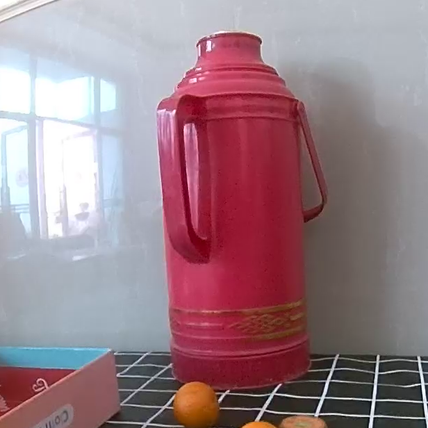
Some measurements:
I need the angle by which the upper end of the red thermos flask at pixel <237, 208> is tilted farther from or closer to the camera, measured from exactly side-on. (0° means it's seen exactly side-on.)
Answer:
0°
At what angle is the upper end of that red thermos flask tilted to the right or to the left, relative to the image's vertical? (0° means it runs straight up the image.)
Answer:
left by 1°
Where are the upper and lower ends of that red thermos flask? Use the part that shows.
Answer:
<234, 31> and <243, 387>
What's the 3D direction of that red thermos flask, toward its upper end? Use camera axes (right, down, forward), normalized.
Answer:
x=-0.04, y=-1.00, z=-0.01
